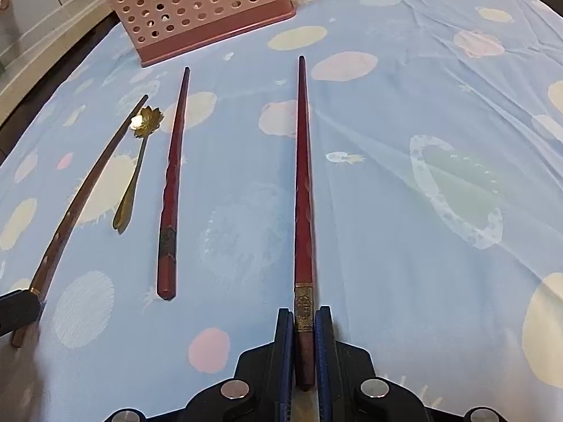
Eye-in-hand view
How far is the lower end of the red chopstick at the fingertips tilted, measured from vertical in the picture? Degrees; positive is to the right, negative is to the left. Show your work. Ends: lower (306, 390); upper (302, 56)
Result: 1
